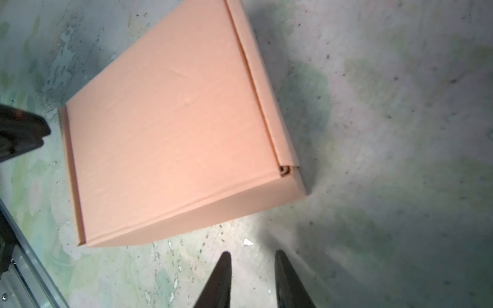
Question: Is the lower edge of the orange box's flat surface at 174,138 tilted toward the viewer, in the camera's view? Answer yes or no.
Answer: yes

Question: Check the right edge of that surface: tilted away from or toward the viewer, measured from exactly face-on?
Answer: toward

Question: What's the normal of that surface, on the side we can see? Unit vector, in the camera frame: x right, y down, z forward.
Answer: (-0.38, -0.09, -0.92)

